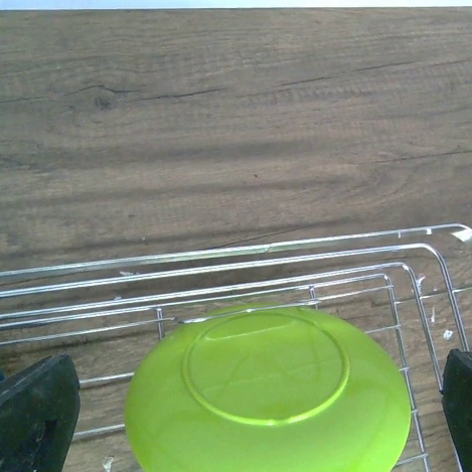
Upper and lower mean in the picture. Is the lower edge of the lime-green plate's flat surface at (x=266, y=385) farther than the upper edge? No
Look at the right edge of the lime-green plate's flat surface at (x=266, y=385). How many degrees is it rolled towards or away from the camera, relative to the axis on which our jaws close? Away from the camera by 1°
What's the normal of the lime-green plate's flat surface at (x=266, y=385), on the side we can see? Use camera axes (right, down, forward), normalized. x=-0.02, y=-0.89, z=-0.46
